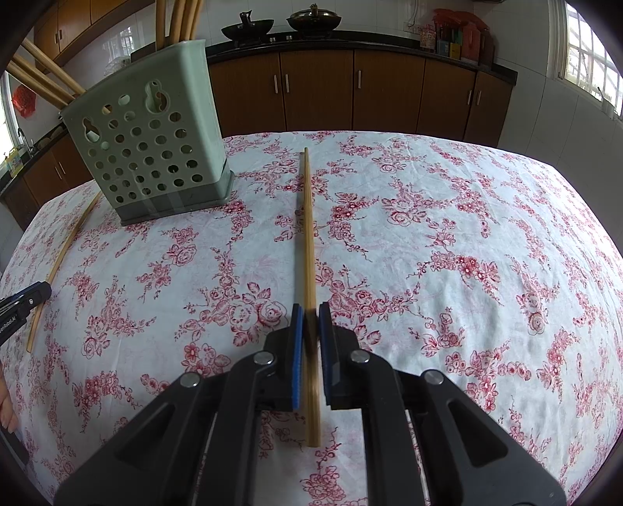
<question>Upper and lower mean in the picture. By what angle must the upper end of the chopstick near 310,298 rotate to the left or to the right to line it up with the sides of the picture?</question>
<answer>turn it to the right by 1 degree</answer>
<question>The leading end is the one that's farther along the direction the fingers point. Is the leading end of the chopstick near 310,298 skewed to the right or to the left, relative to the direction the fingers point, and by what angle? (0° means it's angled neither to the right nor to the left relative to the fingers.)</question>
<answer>to the left by 1 degree</answer>
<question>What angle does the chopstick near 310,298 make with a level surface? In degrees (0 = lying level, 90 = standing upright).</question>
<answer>1 degree</answer>
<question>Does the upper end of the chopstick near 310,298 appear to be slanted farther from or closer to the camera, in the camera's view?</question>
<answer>farther from the camera</answer>
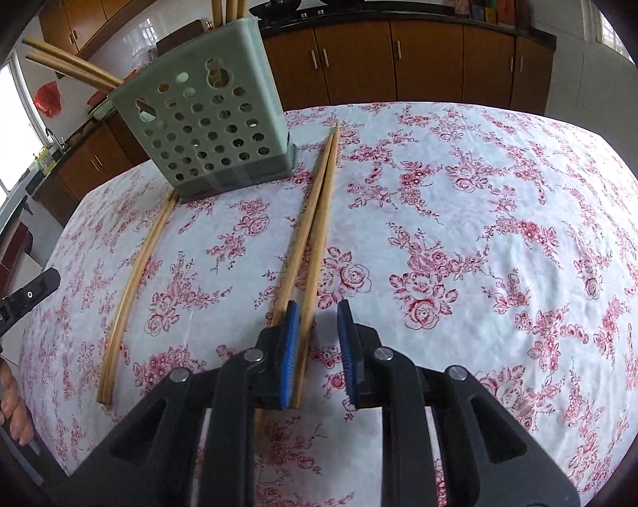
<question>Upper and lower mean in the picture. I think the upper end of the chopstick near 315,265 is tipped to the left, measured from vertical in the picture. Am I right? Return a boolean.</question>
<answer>false</answer>
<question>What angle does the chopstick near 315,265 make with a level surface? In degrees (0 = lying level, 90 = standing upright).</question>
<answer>0 degrees</answer>
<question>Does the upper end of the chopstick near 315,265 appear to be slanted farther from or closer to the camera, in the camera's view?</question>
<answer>farther from the camera</answer>
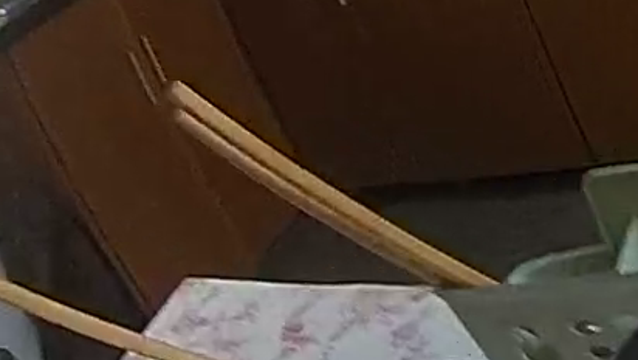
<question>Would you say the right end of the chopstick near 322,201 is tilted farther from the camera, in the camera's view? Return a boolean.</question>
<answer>true</answer>
